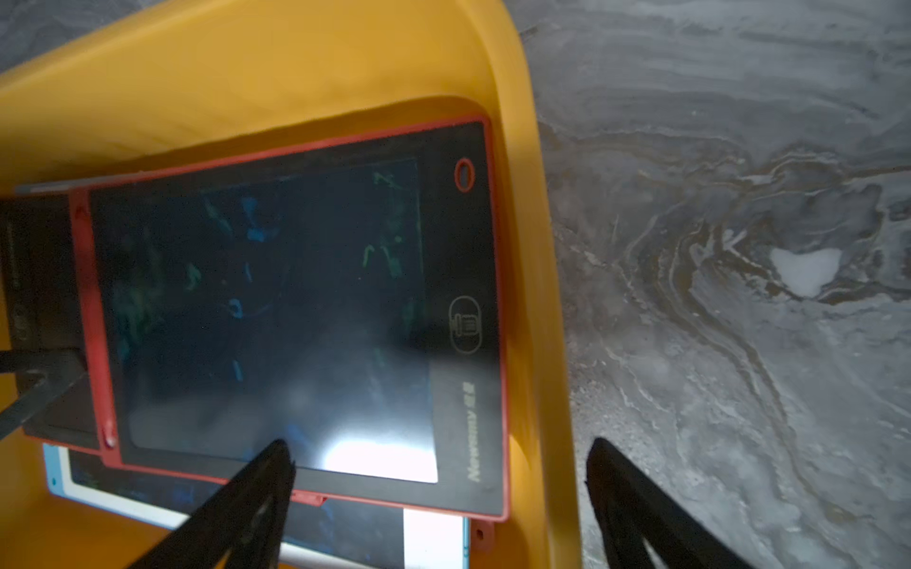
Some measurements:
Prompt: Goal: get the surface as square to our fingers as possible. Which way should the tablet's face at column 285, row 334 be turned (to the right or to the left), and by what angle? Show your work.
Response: Normal (right, down, forward): [-0.23, 0.02, -0.97]
Fingers: [-0.02, -0.46, 0.89]
Result: Turn it to the right by 17°

